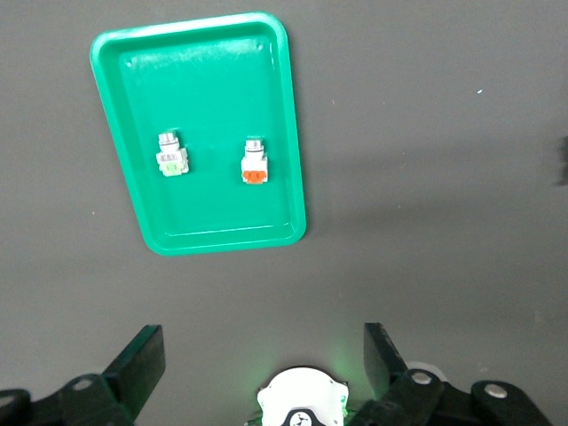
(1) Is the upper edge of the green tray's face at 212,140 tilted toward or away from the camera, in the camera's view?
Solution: Toward the camera
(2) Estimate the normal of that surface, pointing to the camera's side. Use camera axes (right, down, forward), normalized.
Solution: (-0.02, 0.38, -0.92)
